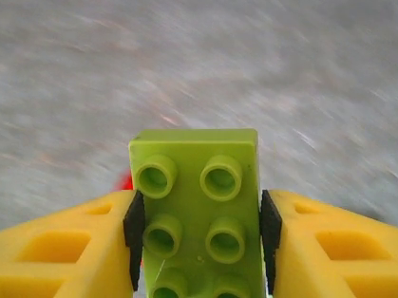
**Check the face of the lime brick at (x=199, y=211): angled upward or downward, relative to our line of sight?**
Down

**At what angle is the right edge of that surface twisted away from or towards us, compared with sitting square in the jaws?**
10 degrees towards

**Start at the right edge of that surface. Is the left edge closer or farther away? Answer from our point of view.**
Farther away

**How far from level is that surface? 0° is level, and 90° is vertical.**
22 degrees

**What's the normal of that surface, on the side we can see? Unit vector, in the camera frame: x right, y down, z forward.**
x=-0.18, y=0.35, z=-0.92

